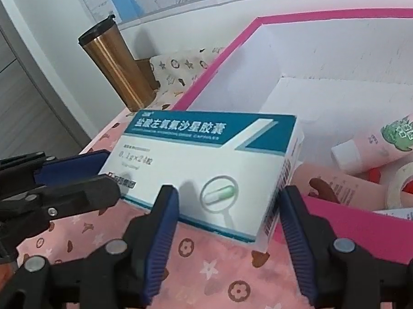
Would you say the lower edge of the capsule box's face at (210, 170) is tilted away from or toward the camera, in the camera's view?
Toward
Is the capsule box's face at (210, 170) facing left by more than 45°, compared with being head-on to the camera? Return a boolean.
False
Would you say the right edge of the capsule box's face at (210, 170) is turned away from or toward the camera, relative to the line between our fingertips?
Toward
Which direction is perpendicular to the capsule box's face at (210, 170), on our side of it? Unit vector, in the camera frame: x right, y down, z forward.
(-0.48, -0.47, -0.74)
